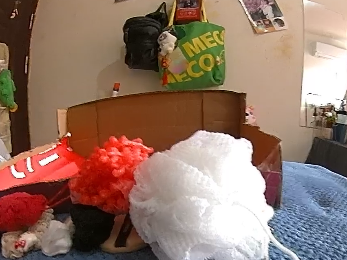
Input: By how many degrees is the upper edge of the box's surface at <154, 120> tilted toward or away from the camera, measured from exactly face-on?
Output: 0°.
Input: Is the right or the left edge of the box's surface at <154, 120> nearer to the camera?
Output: The right edge.
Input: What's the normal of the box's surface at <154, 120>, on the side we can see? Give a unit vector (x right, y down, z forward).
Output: [-0.10, 0.03, -0.99]
